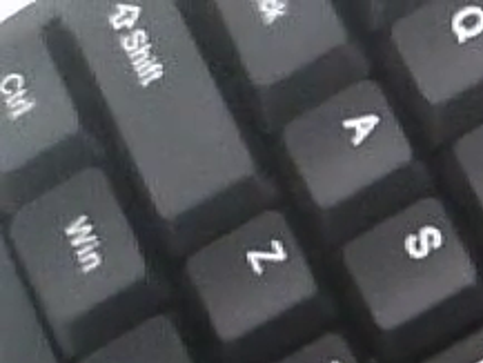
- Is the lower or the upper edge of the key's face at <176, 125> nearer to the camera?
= The lower edge.
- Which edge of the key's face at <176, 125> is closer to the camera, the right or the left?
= The right edge.
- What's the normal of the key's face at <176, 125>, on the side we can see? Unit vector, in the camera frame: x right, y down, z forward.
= [-0.48, -0.39, -0.79]
